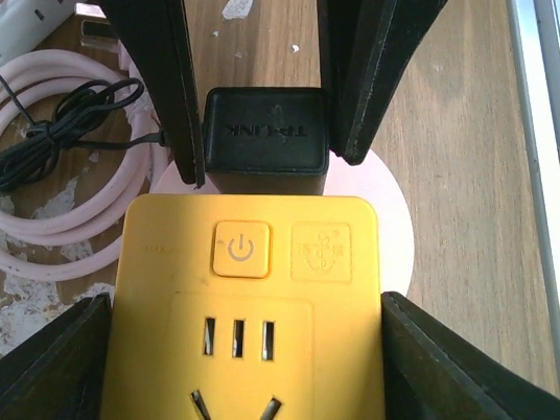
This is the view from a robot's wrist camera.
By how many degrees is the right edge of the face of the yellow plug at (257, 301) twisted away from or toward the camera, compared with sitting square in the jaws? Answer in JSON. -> {"direction": "toward", "degrees": 7}
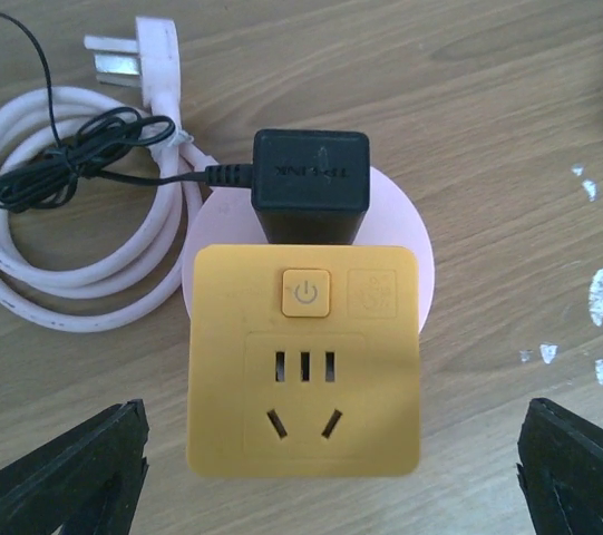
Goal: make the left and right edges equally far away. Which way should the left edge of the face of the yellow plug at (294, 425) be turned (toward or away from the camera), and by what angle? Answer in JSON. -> {"turn": "toward", "degrees": 1}
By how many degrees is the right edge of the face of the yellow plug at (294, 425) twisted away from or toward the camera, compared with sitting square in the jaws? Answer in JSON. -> {"direction": "away", "degrees": 4}
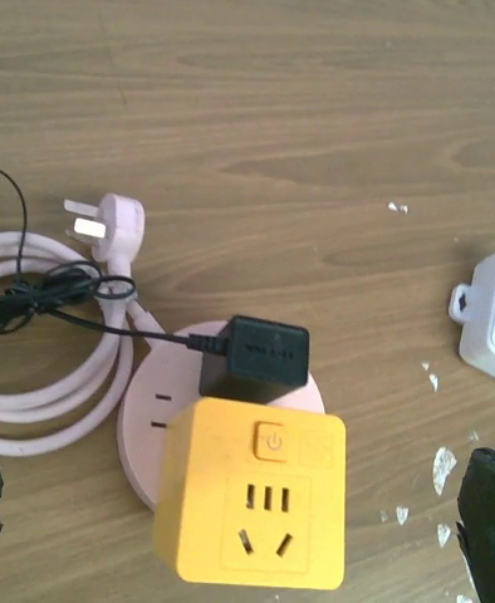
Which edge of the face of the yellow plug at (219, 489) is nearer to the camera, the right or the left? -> left
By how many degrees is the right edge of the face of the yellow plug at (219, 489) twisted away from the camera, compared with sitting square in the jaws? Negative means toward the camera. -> 17
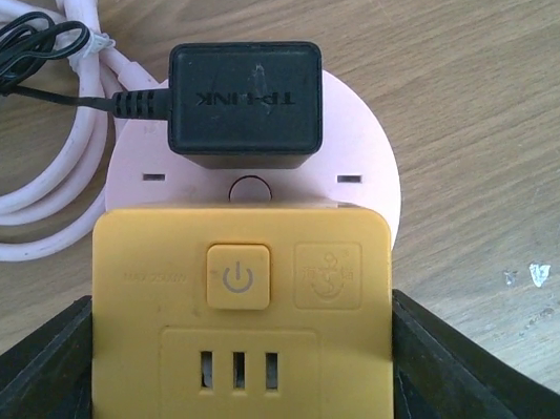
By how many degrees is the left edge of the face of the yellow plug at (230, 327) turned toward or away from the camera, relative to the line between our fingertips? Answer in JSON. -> {"direction": "away", "degrees": 2}
